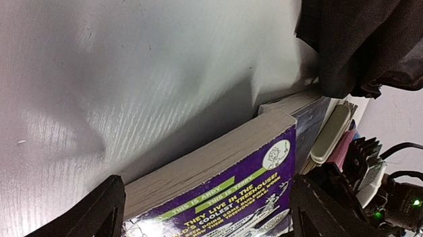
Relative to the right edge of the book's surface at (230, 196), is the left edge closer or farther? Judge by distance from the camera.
closer
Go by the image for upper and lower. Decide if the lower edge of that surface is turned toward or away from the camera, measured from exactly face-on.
away
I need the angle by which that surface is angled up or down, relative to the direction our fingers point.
6 degrees up
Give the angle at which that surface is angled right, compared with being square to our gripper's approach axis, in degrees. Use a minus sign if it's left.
28
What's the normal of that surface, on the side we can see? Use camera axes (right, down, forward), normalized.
[0.47, 0.46, -0.75]
